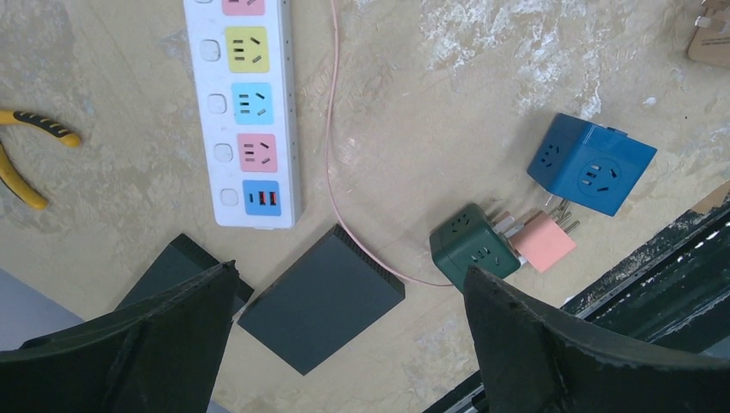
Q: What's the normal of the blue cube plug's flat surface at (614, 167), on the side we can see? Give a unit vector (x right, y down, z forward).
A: (-0.09, 0.38, -0.92)
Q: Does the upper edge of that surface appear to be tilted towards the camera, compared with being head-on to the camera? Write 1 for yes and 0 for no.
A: 1
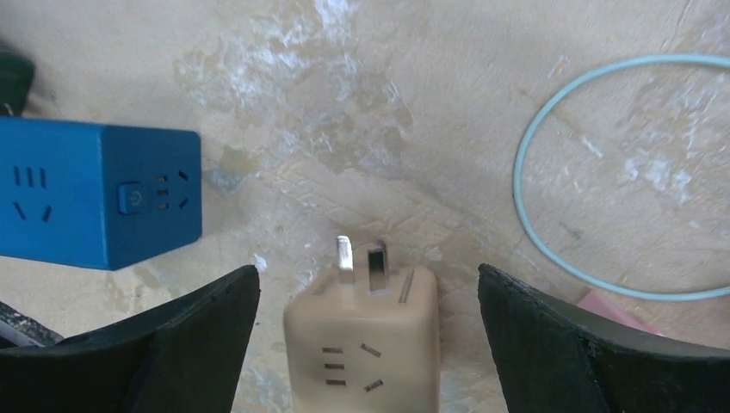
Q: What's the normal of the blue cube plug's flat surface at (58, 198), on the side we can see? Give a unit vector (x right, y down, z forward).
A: (-0.22, 0.14, -0.96)
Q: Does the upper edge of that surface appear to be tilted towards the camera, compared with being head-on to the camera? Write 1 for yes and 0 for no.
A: 1
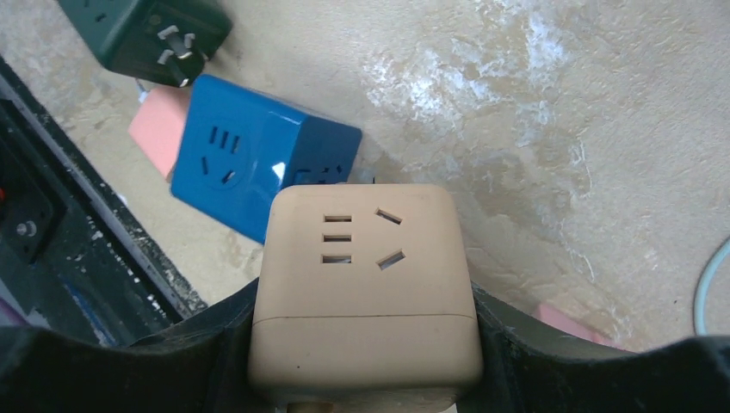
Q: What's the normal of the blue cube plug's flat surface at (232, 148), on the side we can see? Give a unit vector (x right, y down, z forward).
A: (-0.39, 0.08, -0.92)
